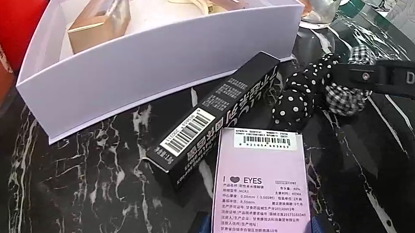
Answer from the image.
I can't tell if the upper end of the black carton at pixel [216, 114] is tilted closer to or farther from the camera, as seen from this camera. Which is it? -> Farther from the camera
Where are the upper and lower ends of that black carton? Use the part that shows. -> [275, 56] and [160, 174]
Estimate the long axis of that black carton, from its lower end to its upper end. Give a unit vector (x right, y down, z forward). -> x=0.61, y=-0.62, z=0.49
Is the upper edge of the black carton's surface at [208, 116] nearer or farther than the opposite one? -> Farther
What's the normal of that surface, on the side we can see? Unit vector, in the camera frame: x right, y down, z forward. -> x=0.01, y=-0.64, z=-0.77
